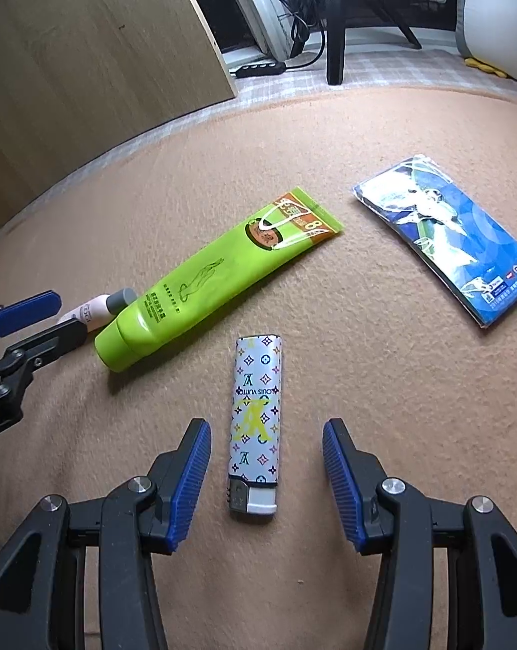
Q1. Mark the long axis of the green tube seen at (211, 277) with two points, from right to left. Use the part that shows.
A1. (327, 202) and (102, 361)

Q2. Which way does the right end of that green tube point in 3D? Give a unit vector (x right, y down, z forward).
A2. (0.81, -0.58, 0.08)

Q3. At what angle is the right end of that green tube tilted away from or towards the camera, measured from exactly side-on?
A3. 3° away from the camera

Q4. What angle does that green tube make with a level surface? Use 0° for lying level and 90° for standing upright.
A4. 6°

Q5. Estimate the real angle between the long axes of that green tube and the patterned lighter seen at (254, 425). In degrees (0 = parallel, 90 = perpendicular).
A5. 51°

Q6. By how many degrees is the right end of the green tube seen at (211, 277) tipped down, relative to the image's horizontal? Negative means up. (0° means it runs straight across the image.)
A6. -35

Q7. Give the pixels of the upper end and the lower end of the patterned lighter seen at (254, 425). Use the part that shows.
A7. (260, 334) and (247, 515)

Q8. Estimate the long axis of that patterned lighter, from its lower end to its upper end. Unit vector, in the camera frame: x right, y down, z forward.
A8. (0.07, -0.93, 0.37)

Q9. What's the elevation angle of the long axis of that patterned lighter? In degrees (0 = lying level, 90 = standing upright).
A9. 0°

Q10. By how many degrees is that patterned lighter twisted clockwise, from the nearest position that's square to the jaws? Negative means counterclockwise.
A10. 4

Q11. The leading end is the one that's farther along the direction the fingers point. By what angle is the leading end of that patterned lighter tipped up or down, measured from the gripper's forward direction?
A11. 57° up

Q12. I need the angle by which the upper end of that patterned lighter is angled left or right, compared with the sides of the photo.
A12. 4° right

